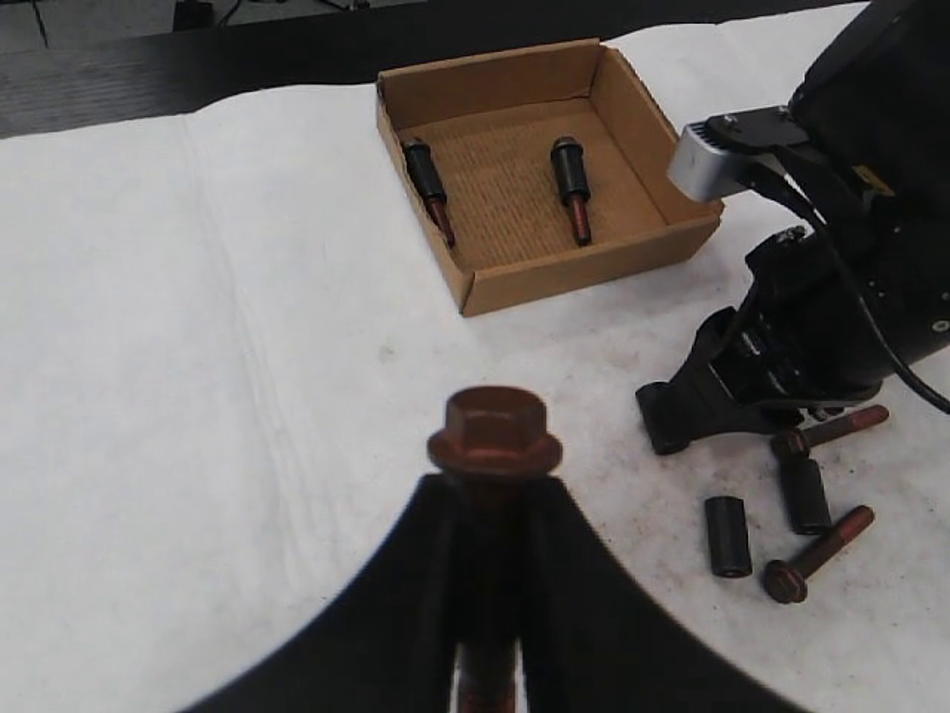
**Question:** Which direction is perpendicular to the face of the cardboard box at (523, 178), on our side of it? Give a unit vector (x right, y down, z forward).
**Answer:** x=0.14, y=-0.48, z=-0.86

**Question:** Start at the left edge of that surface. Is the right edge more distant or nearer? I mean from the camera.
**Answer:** More distant

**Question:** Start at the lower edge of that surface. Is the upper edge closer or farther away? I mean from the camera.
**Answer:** Farther away

